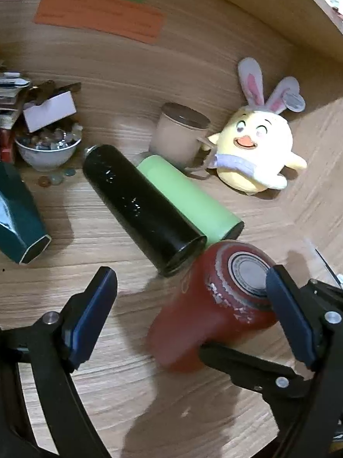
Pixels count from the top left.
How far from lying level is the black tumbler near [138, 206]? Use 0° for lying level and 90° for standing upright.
1 degree.
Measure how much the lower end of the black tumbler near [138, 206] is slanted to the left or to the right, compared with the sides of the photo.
39 degrees right.
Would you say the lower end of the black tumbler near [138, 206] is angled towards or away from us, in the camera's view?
Towards.
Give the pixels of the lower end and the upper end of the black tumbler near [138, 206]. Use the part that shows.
[187, 264] and [91, 147]
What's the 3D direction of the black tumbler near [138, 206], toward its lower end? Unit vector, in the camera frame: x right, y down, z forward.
(0.61, 0.68, -0.41)
